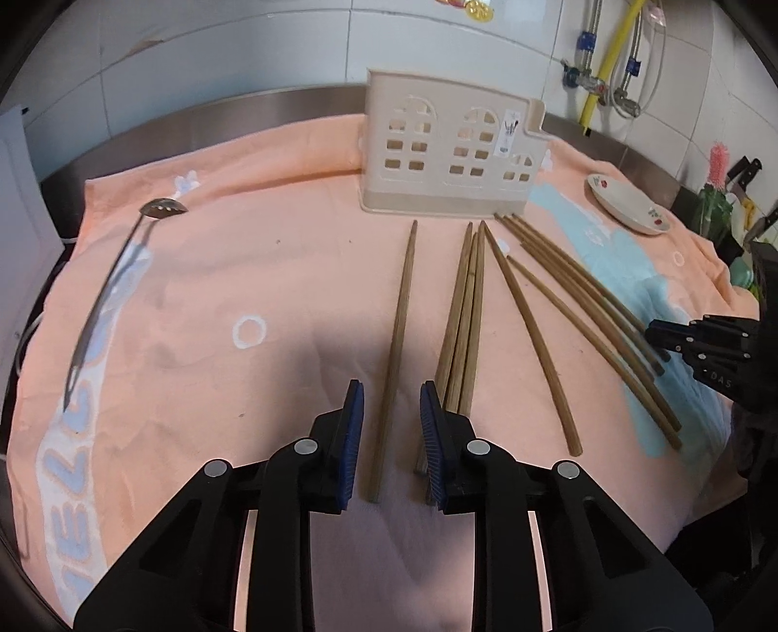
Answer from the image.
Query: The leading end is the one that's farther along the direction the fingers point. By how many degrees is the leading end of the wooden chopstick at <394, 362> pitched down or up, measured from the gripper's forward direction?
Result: Up by 35 deg.
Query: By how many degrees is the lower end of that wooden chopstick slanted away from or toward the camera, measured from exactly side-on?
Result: Toward by 40 deg.
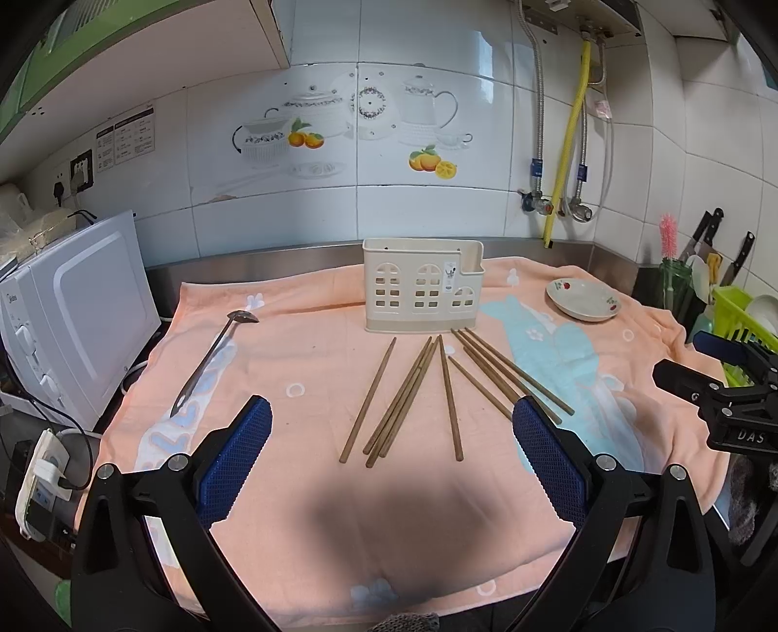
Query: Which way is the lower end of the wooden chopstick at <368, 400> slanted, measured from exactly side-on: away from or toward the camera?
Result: Toward.
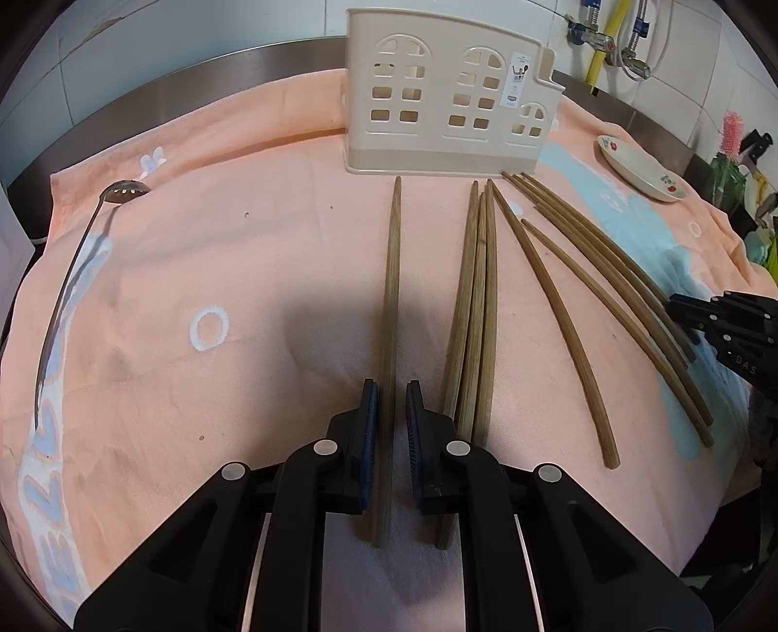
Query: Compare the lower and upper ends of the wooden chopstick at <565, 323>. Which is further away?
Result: Upper.
